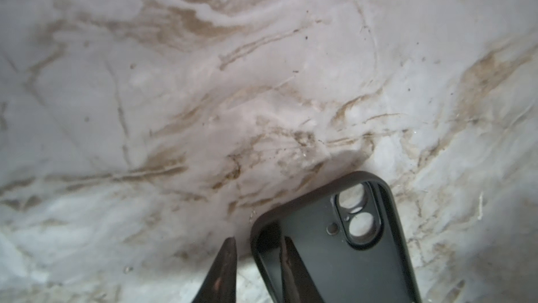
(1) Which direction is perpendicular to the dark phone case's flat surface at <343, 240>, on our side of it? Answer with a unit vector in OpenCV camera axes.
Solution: (0.19, 0.19, -0.96)
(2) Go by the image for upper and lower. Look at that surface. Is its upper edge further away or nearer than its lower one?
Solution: Nearer.
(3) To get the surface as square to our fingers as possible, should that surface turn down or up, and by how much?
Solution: Turn it 19 deg down.
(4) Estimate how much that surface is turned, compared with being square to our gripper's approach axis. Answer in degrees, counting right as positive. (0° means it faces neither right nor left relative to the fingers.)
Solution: 8
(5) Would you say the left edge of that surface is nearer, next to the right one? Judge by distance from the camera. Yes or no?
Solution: Yes.
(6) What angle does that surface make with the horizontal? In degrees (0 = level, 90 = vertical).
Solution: 1 deg.
